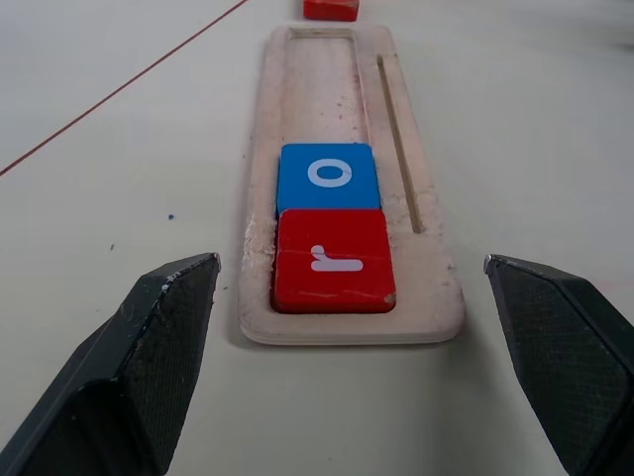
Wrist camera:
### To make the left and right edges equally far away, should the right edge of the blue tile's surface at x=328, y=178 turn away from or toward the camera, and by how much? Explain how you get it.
Normal (right, down, forward): (0.02, -0.62, -0.79)
Result: Turn it 4 degrees toward the camera

